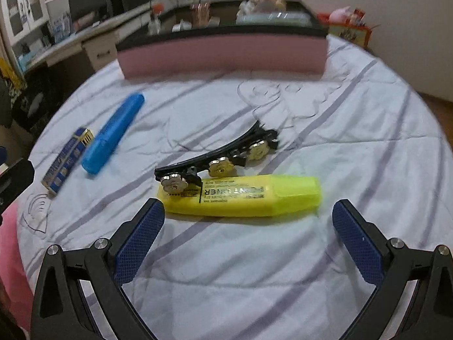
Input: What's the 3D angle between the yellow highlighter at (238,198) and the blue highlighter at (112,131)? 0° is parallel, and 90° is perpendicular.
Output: 81 deg
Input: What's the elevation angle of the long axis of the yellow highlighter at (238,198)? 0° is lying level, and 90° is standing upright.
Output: 2 deg
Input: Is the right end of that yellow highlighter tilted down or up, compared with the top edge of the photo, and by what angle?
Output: 4 deg up
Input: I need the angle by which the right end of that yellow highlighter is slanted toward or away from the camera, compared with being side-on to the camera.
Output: 8 deg toward the camera
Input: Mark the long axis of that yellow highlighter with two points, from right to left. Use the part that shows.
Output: (320,190) and (157,200)
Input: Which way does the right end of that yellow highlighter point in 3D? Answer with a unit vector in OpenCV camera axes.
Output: x=0.98, y=-0.07, z=-0.16
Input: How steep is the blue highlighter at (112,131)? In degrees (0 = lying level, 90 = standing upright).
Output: 1 deg
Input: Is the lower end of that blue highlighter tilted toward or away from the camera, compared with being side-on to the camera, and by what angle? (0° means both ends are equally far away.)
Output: 30 deg toward the camera
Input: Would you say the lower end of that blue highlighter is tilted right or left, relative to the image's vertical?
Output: left
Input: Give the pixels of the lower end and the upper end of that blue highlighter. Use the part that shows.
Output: (87,172) and (141,93)
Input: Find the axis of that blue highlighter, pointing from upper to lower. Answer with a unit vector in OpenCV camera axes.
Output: x=-0.19, y=0.81, z=-0.55
